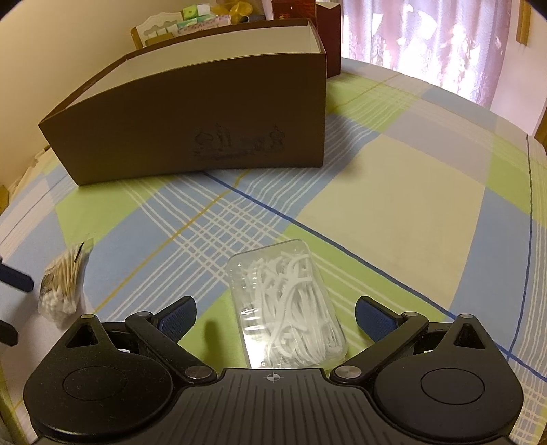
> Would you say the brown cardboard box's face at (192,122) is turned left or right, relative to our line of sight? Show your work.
Normal (right, down, forward): [-0.08, 0.80, -0.60]
Result: left
